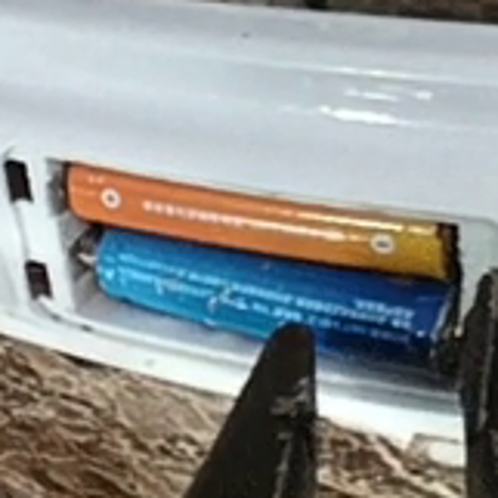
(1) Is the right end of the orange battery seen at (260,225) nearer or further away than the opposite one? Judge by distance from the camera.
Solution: nearer
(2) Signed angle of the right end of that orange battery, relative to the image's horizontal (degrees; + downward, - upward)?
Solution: 10
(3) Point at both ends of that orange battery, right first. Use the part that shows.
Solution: (456,256) and (66,186)
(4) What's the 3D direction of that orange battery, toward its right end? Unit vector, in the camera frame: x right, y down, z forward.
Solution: x=0.92, y=0.17, z=-0.35
